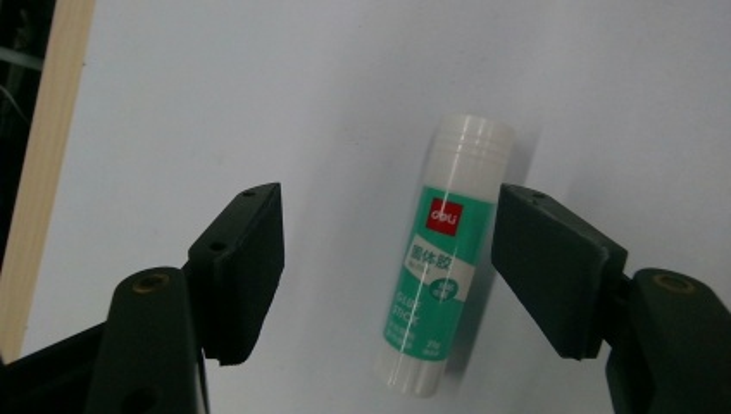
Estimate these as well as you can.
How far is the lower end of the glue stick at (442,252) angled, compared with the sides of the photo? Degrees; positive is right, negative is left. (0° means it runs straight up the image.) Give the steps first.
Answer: Ends: lower (404,392); upper (479,117)
Result: -15
